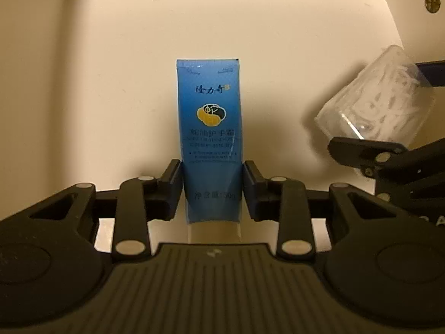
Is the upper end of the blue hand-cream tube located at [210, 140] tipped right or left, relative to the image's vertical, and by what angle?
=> 2 deg left
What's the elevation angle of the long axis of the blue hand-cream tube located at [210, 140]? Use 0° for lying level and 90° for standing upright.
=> 10 deg
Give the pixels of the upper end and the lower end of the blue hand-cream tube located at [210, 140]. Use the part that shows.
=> [207, 58] and [213, 223]
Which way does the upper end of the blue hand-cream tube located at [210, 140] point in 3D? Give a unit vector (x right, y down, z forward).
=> x=-0.04, y=-0.99, z=-0.11
